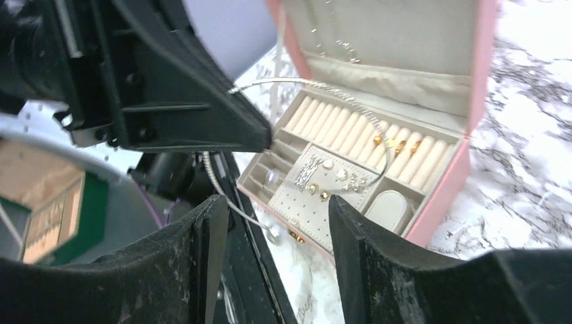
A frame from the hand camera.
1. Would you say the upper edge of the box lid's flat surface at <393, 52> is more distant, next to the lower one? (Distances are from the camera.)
no
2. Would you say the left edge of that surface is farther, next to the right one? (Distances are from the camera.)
yes
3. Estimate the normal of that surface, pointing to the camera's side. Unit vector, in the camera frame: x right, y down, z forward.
(-0.67, 0.70, -0.26)
